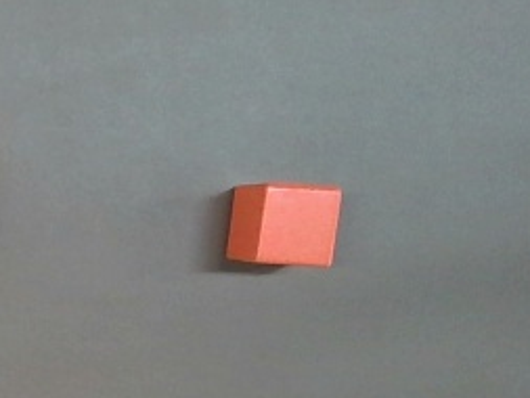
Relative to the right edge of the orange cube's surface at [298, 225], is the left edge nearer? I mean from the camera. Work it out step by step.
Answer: Normal (right, down, forward): (0.38, -0.08, -0.92)
Result: Yes
